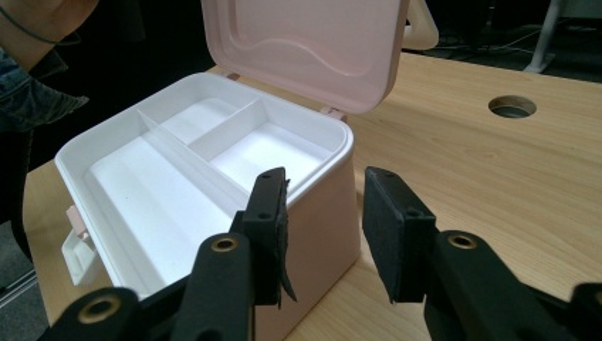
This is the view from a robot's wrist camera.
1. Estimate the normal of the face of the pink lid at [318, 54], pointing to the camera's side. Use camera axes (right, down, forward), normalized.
[-0.70, 0.24, -0.67]
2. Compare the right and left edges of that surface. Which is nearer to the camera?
right
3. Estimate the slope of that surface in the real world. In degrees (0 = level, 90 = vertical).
65 deg
